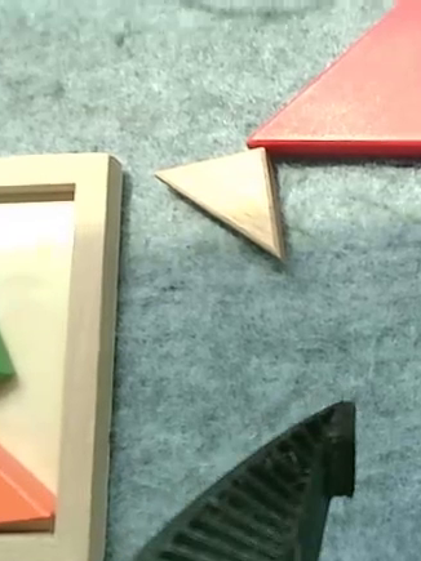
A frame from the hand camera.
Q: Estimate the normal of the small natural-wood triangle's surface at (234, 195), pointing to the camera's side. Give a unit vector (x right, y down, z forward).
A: [-0.39, -0.23, -0.89]
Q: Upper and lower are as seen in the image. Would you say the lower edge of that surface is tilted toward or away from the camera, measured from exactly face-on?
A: Toward.
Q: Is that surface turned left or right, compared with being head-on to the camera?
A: Left.
